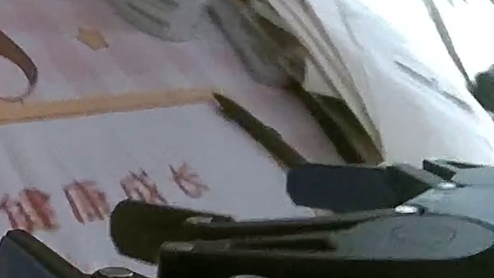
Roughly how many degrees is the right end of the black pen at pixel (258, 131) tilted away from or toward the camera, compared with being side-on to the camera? 6 deg toward the camera
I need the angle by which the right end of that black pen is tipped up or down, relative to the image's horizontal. 40 deg down
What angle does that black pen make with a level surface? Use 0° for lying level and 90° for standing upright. 1 deg
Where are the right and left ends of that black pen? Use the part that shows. (302, 168) and (212, 94)
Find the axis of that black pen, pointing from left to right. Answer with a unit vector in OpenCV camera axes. [0.79, 0.60, -0.12]
